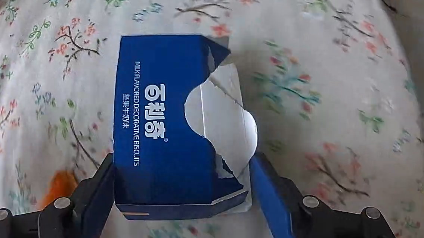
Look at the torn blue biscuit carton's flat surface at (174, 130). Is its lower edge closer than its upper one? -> yes
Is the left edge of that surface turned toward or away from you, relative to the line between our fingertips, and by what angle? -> toward me by 2°
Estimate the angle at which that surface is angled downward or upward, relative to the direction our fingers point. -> upward by 36°
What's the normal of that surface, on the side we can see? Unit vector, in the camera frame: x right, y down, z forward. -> [0.13, -0.28, -0.95]
